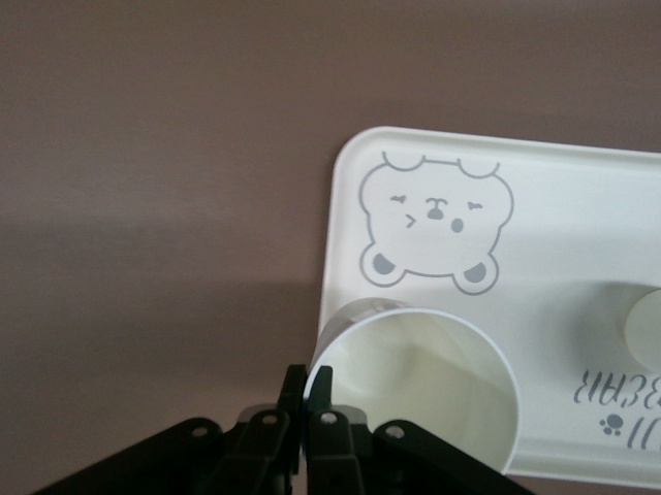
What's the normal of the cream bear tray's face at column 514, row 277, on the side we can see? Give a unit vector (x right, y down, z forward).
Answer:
(-0.01, 0.04, -1.00)
